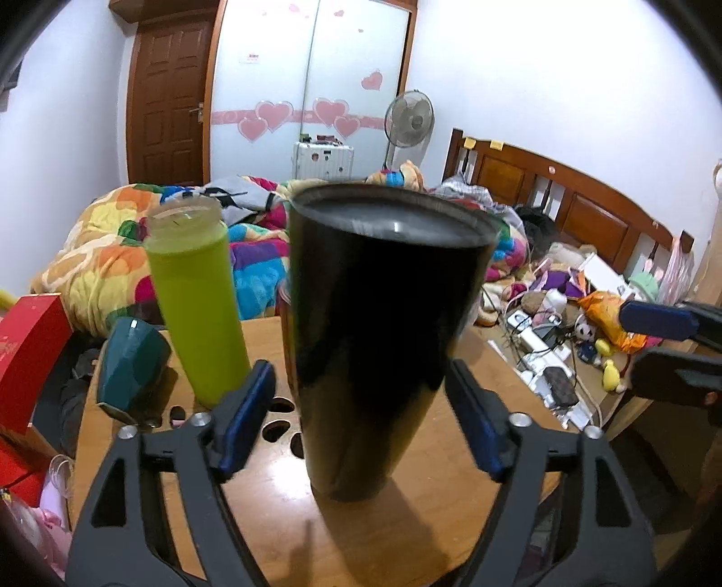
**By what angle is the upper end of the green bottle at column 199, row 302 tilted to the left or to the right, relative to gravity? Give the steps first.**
Ends: upper column 183, row 199; lower column 229, row 401
Axis, lower to upper (right, down, forward): x=0.11, y=-0.85, z=-0.51
Up: x=0.12, y=-0.84, z=-0.52
Result: 0°.

